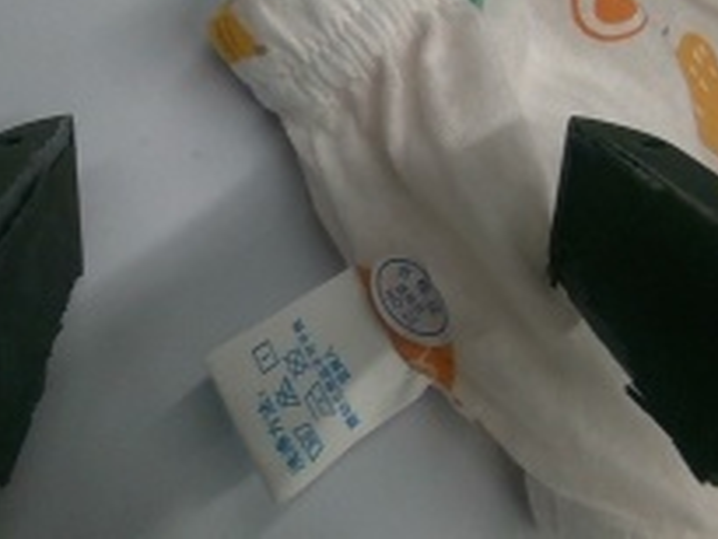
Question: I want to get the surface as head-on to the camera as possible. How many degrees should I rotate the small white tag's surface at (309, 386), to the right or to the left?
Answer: Turn it 27° left

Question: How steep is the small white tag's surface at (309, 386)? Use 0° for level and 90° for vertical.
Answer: 3°

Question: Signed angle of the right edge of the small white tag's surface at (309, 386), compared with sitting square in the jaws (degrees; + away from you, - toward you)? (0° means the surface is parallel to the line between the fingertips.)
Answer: 23

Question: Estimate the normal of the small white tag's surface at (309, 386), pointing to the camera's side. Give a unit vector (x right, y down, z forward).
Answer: (0.50, -0.23, -0.83)

